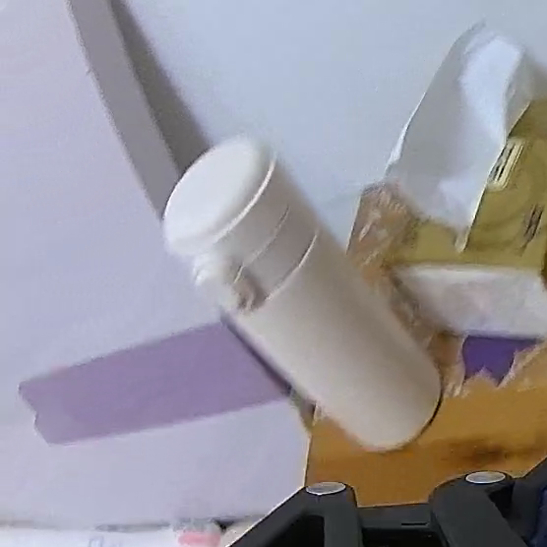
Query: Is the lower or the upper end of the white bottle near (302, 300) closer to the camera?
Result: upper
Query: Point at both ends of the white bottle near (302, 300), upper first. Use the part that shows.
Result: (192, 164) and (425, 427)
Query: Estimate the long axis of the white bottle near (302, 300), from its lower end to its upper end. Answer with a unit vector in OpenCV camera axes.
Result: [-0.57, -0.60, -0.57]
